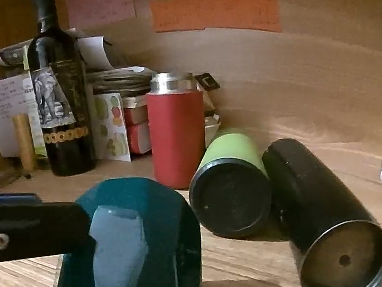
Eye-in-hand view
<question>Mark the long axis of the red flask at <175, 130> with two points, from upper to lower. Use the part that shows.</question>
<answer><172, 72> and <176, 189></answer>
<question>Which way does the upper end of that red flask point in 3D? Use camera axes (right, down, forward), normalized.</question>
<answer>(0.02, -0.98, -0.22)</answer>
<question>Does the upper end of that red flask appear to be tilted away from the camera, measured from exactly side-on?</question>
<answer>No.</answer>
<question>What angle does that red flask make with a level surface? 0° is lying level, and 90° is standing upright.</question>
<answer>88 deg.</answer>
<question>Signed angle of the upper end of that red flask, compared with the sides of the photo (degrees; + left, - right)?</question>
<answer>2</answer>
